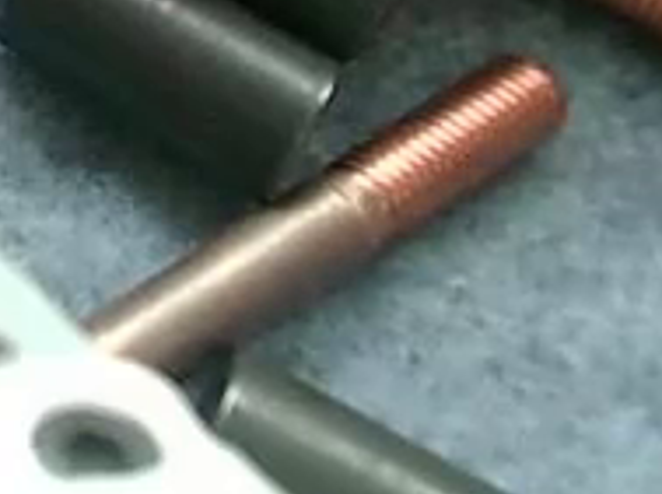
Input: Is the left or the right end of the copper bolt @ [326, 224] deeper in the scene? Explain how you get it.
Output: Ends: left [111, 365]; right [553, 76]
Axis, right to left (right, down, forward): [-0.74, 0.53, -0.41]
Result: Right
